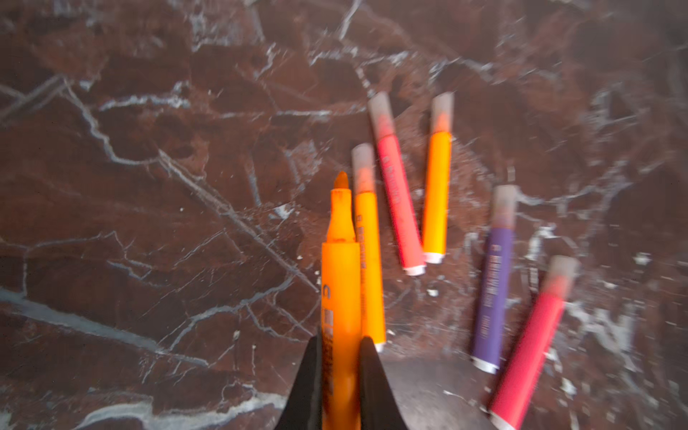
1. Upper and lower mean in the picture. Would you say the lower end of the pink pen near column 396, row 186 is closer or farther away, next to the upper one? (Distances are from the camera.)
closer
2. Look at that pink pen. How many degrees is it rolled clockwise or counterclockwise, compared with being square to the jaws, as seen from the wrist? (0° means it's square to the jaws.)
counterclockwise by 13 degrees
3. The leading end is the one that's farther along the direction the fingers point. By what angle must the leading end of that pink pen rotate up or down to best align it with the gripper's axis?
turn it down by 51 degrees
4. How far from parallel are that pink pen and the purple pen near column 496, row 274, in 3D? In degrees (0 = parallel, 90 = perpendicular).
29 degrees
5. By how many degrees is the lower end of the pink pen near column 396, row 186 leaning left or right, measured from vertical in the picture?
right by 13 degrees
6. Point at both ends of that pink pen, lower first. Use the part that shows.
column 416, row 275 and column 375, row 94
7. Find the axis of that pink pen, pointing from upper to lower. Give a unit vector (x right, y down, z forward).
[0.19, 0.96, -0.20]
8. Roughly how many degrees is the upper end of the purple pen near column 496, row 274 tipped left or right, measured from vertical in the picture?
right by 7 degrees
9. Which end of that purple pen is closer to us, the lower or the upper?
the lower end
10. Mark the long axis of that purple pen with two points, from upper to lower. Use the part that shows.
column 507, row 185 and column 483, row 370
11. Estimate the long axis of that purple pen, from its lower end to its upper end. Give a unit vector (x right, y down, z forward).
[0.31, -0.91, 0.27]
